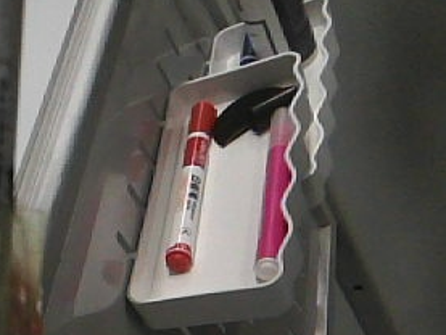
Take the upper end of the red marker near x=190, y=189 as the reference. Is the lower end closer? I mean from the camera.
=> yes
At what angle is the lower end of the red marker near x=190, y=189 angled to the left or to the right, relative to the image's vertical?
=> left by 8°
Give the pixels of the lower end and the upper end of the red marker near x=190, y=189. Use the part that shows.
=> x=179, y=273 and x=202, y=102
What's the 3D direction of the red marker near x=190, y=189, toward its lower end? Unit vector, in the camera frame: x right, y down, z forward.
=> x=-0.04, y=0.65, z=-0.76
